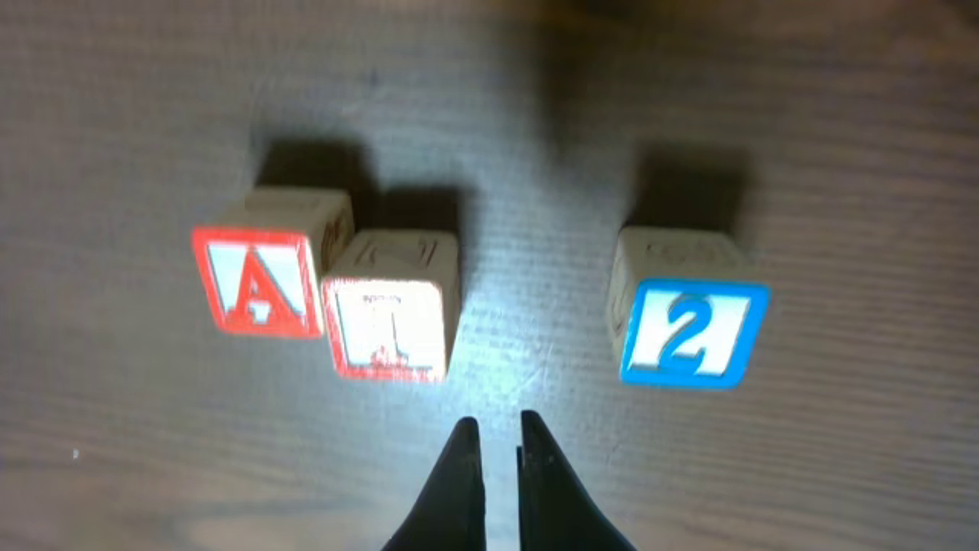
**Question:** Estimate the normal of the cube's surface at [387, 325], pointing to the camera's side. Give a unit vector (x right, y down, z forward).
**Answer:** [-0.07, 0.46, -0.89]

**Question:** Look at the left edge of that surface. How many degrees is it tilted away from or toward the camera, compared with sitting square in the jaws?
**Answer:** away by 4 deg

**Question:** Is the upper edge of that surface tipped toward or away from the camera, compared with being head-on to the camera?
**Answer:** toward

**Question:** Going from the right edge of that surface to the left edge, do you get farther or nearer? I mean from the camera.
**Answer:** farther

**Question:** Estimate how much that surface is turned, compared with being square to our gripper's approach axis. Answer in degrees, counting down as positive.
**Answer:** 3

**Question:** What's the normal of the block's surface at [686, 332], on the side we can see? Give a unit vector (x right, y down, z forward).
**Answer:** [-0.07, 0.47, -0.88]

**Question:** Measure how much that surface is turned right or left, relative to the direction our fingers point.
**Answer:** left by 4 deg

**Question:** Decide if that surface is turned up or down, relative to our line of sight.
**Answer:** down

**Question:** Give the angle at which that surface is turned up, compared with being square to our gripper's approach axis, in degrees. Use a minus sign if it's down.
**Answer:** -3

